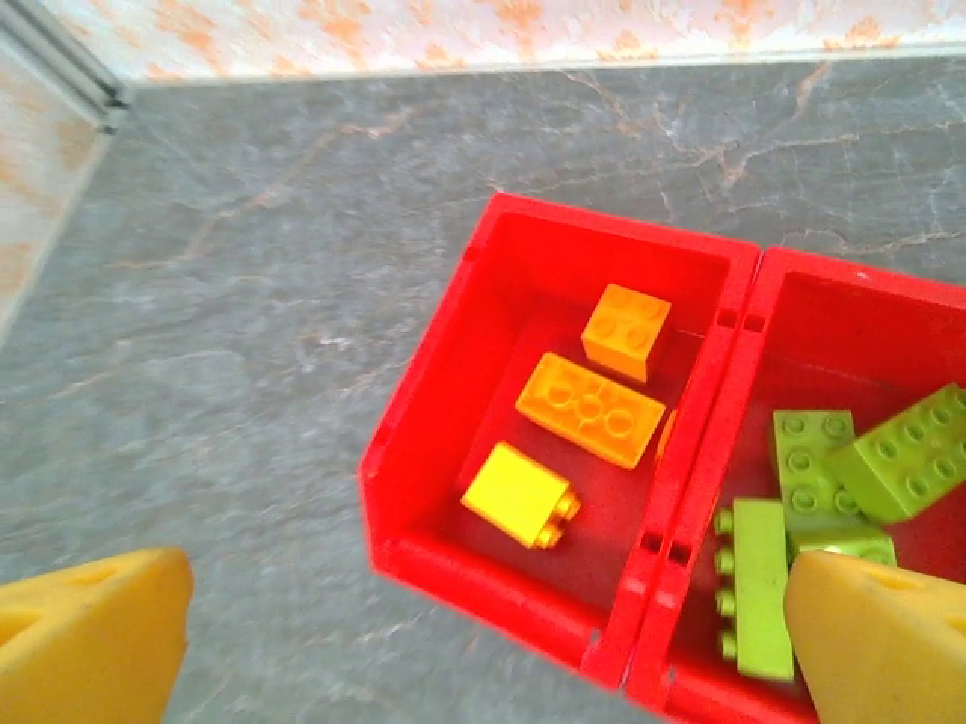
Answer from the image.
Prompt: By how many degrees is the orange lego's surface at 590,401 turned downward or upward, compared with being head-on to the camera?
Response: 9 degrees upward

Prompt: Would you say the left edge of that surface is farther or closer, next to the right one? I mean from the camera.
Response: Farther

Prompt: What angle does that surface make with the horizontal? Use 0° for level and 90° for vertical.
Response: 9 degrees

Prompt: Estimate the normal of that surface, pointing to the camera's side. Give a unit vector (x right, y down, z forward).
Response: (-0.33, -0.21, -0.92)

